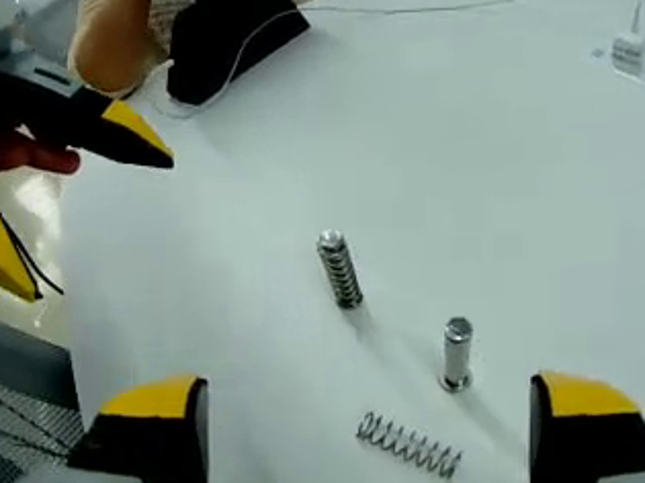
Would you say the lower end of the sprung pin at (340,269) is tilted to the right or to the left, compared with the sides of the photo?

right

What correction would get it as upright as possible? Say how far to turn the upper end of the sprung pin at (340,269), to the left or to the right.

0°

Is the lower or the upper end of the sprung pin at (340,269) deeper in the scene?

lower

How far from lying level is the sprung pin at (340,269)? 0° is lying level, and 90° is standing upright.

89°

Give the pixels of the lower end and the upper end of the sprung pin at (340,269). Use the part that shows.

(353,308) and (327,230)

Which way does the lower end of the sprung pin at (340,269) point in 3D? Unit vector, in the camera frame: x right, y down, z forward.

x=0.22, y=0.66, z=0.72

